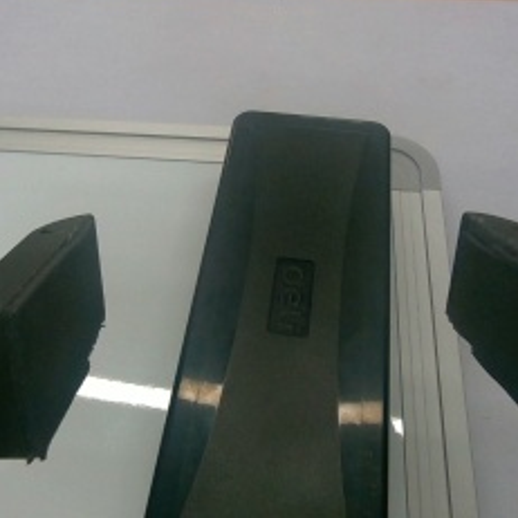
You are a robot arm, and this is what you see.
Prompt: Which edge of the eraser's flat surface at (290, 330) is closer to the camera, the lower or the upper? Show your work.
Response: Normal (right, down, forward): x=0.00, y=-0.48, z=-0.88
Result: lower

